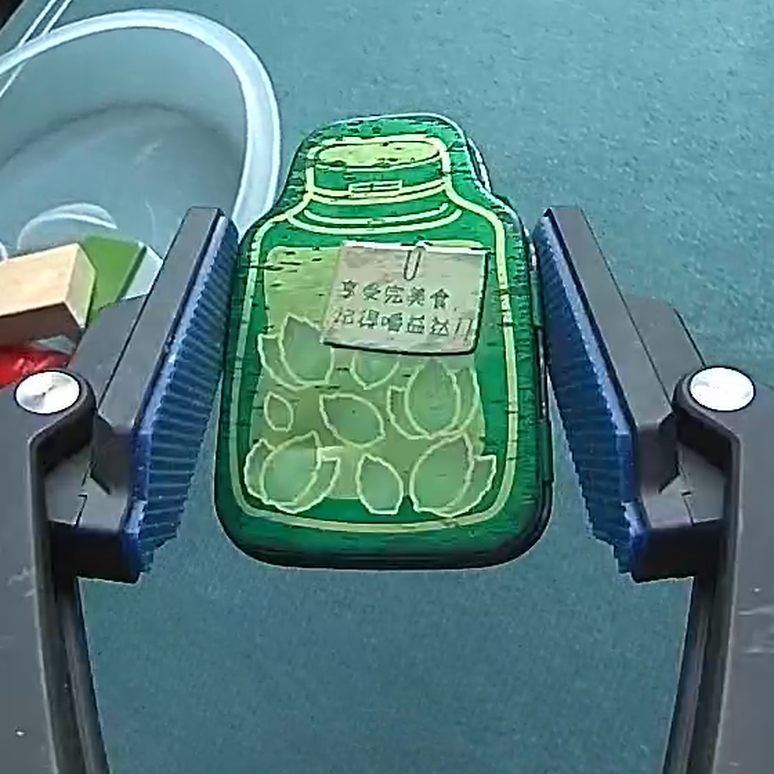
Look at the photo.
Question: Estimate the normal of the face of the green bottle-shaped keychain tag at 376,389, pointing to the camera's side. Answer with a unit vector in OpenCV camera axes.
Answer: [-0.09, -0.18, -0.98]

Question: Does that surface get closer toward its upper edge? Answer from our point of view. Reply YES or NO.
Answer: NO

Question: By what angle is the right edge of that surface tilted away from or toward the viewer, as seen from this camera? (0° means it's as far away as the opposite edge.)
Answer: 6° toward

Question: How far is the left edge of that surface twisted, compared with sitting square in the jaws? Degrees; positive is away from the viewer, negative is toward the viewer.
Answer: 5

